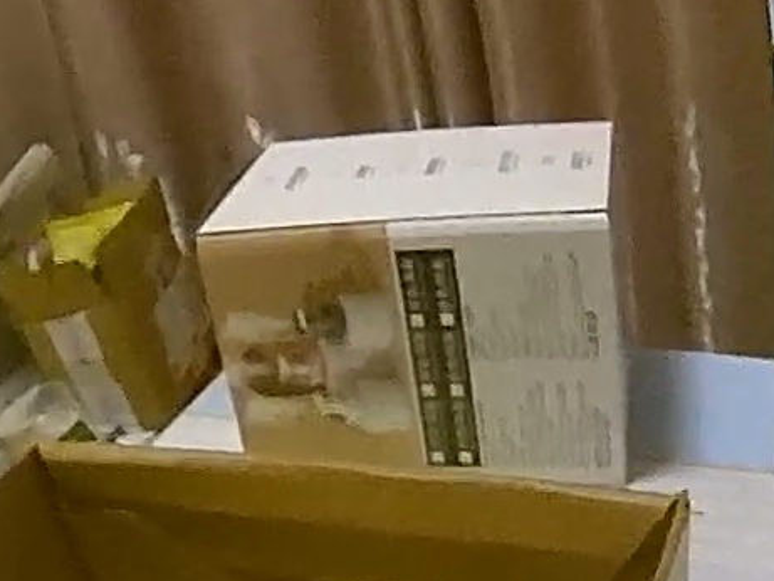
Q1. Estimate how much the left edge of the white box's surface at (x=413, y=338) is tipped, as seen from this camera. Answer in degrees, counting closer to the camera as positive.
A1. -10

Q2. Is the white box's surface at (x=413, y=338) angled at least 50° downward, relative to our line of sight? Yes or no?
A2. No.

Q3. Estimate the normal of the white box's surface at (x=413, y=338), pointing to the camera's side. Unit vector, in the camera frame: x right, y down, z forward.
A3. [-0.17, 0.40, -0.90]

